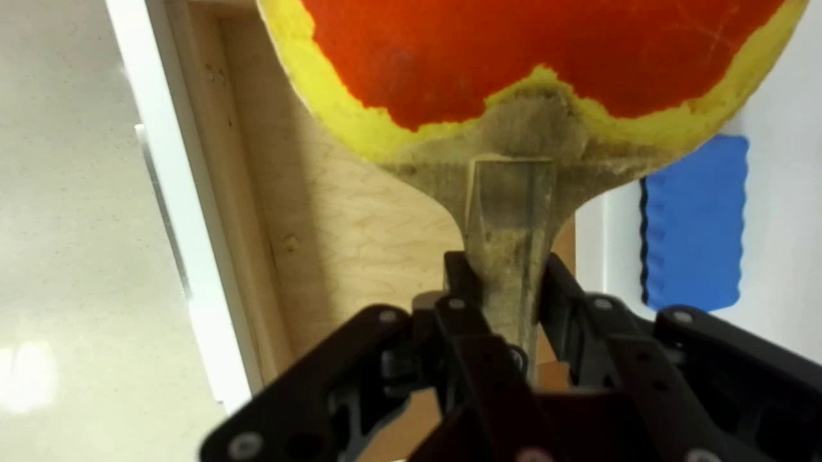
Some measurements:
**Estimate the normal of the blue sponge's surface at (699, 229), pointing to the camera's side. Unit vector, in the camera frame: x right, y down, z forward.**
x=0.12, y=0.30, z=-0.94

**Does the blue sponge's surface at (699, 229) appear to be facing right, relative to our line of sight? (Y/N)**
Y

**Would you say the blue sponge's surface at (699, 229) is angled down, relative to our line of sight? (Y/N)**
Y

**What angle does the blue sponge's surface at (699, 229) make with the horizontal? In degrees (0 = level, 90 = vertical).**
3 degrees

